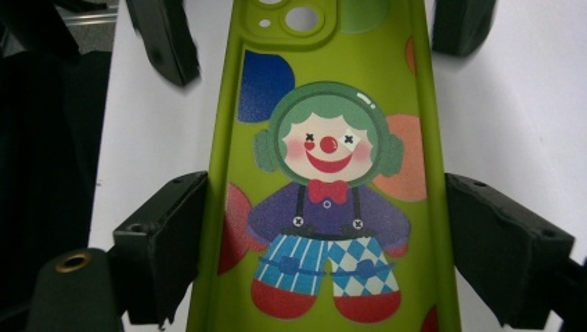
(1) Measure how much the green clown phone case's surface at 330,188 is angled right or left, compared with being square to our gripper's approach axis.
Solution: 3 degrees left
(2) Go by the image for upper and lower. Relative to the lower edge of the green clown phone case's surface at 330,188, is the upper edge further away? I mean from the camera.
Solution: yes
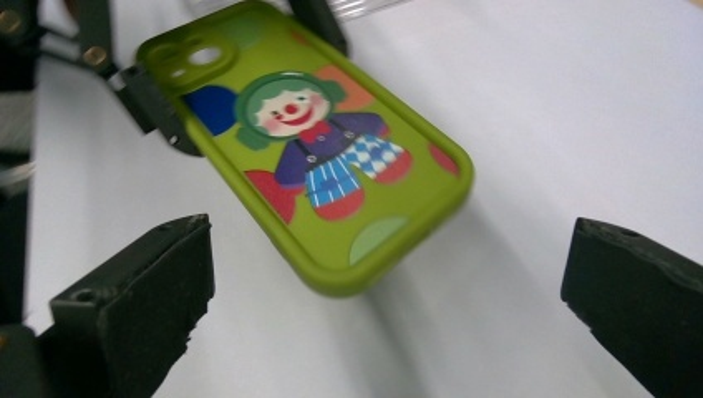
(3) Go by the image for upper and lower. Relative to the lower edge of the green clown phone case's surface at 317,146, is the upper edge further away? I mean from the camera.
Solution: yes
